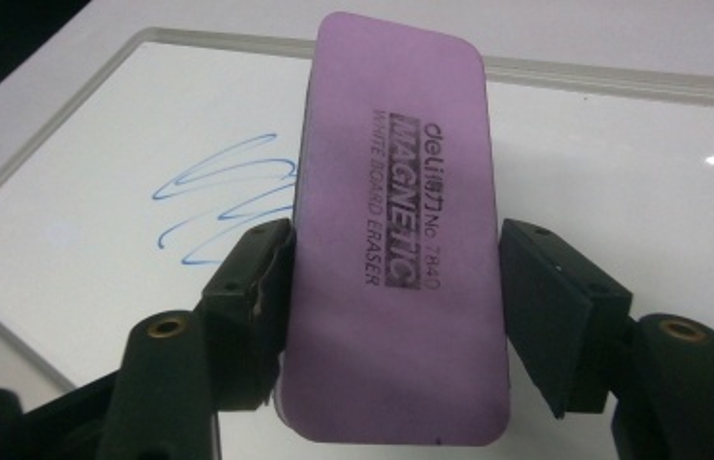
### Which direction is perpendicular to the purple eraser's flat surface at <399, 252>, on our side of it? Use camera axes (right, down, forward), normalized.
(0.14, -0.32, -0.94)

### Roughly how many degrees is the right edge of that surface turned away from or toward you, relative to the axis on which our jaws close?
7 degrees away

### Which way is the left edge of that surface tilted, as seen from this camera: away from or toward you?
toward

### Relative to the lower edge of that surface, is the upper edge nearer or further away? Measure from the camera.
further away

